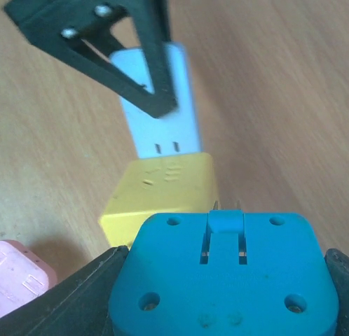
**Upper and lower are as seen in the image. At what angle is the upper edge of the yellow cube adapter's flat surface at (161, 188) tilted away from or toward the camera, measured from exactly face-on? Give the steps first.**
Normal (right, down, forward): x=-0.23, y=-0.82, z=-0.52
Result: 54 degrees away from the camera

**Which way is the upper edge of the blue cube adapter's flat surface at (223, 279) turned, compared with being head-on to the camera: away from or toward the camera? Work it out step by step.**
Normal (right, down, forward): x=-0.09, y=-0.89, z=-0.45
Result: away from the camera

